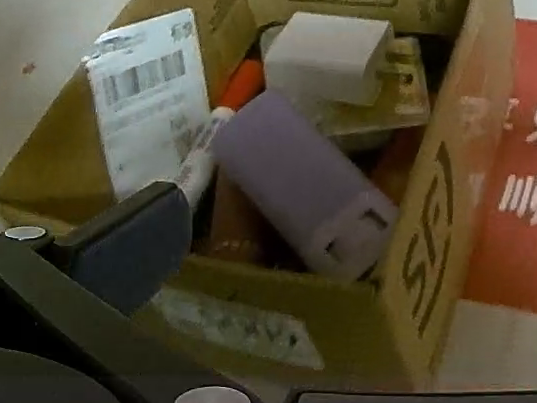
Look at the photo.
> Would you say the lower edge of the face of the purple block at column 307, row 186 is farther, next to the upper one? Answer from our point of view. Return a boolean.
False
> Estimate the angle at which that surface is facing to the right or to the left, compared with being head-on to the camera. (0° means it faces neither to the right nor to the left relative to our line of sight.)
15° left
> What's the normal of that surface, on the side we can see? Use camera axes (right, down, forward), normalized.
[-0.30, -0.29, -0.91]
